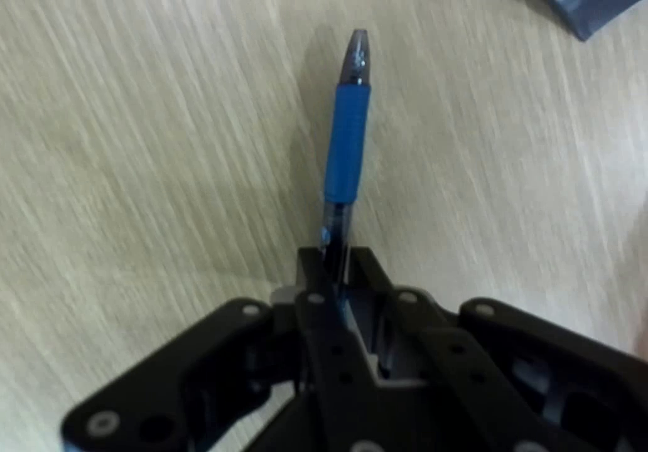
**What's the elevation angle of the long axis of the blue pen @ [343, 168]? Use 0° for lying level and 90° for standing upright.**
0 degrees.

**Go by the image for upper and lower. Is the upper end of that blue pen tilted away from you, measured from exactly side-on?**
No.

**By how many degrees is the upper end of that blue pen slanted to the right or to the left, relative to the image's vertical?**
6 degrees to the right.

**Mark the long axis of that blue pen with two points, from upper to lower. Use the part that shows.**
[358, 29] and [328, 297]

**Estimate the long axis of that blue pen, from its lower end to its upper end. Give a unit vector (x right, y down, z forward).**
[0.09, -0.94, -0.33]

